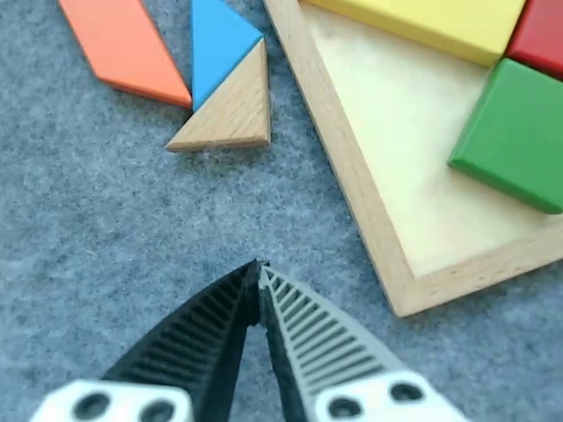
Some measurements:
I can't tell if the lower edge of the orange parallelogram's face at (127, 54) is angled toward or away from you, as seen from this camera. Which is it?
Toward
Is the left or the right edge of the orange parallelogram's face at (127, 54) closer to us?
The right edge
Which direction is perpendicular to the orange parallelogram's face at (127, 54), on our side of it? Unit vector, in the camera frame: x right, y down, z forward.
x=-0.08, y=-0.07, z=-0.99
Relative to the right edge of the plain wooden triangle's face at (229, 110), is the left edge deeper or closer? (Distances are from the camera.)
Deeper
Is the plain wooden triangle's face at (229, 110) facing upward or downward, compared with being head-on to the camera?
Up
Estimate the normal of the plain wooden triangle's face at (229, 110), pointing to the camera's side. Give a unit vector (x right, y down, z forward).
x=-0.12, y=-0.12, z=-0.99
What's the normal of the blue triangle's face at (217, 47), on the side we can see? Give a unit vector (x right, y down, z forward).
x=-0.09, y=-0.07, z=-0.99
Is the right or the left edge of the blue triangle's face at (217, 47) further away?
The left edge
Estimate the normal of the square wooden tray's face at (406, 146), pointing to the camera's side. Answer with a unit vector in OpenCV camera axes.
x=-0.11, y=-0.07, z=-0.99
